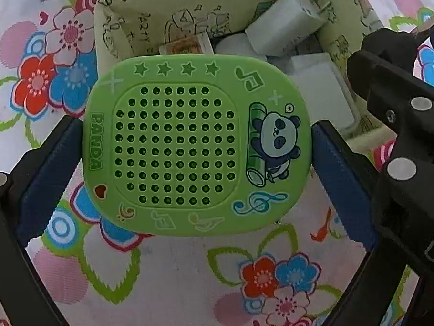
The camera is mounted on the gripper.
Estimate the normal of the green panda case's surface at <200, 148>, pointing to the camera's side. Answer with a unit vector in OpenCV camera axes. x=0.06, y=0.06, z=-1.00
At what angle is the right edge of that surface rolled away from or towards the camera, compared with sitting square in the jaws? 2 degrees towards
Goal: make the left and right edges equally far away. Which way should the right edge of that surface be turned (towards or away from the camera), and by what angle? 0 degrees
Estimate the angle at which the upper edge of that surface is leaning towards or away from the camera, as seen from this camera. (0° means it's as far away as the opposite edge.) 0 degrees
